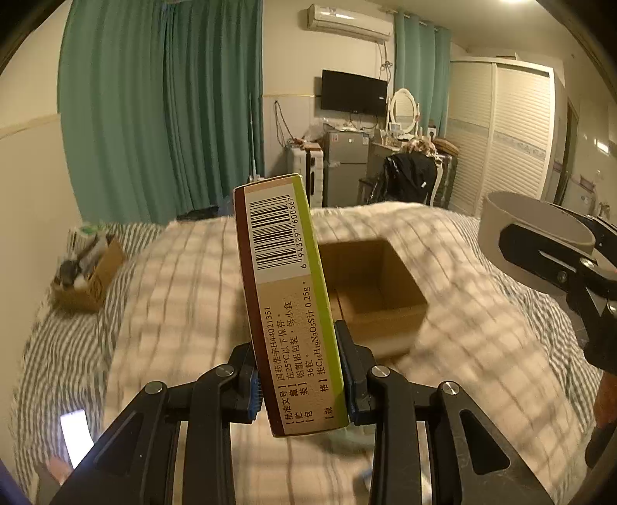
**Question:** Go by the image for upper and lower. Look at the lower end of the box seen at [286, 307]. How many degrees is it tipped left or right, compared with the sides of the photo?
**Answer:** 11 deg right

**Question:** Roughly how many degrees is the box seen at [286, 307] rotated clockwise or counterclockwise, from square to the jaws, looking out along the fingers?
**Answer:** 12 deg counterclockwise

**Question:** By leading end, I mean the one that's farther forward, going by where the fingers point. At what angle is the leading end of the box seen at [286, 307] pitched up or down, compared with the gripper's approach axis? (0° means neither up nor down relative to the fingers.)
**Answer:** 62 deg up

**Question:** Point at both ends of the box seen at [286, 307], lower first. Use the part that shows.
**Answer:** [312, 434] and [265, 178]

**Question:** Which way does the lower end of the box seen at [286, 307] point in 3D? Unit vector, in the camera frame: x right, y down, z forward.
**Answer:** x=0.20, y=0.94, z=-0.27

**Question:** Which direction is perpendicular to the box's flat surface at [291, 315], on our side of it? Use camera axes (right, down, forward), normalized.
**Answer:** x=-0.06, y=-0.26, z=-0.96

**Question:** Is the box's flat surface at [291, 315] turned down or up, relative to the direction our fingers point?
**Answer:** up

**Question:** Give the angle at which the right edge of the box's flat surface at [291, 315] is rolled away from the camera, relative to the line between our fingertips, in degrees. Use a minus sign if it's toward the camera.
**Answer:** -6

